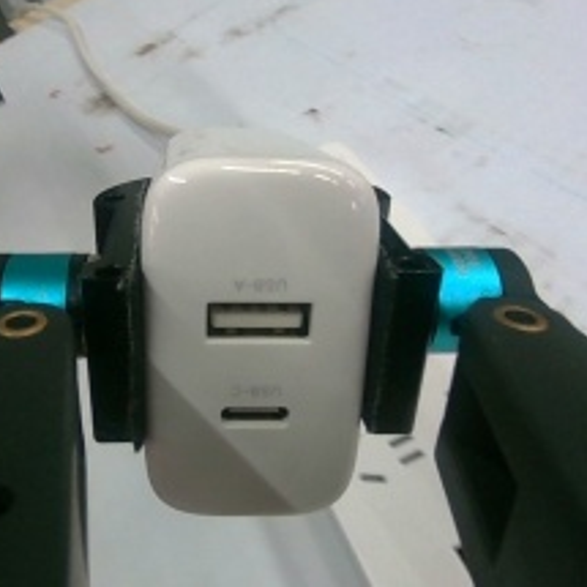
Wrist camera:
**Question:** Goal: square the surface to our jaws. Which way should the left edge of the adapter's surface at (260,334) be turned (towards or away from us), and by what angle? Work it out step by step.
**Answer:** Normal (right, down, forward): (0.15, 0.33, -0.93)
Line between the fingertips: (0.98, 0.00, 0.18)
Result: Turn it 2 degrees towards us

